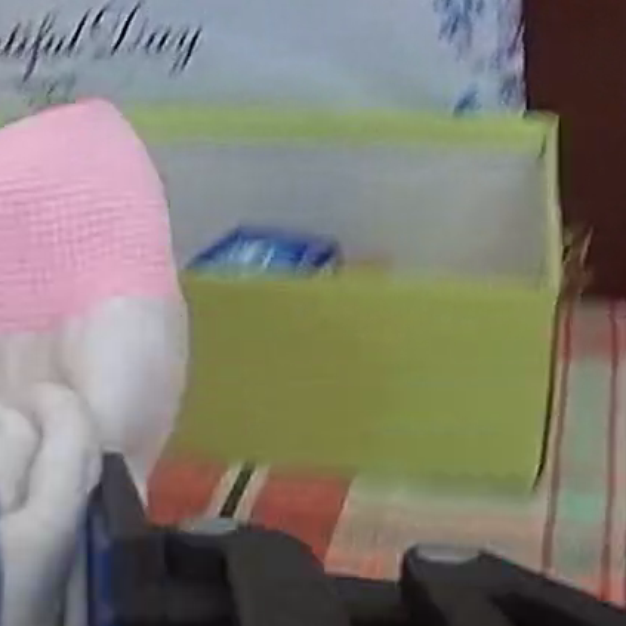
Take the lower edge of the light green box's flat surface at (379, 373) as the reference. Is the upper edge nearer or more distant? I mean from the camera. nearer
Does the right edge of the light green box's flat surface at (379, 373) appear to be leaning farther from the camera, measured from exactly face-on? no
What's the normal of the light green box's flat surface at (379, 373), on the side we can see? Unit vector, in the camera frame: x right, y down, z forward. (-0.19, 0.54, -0.82)
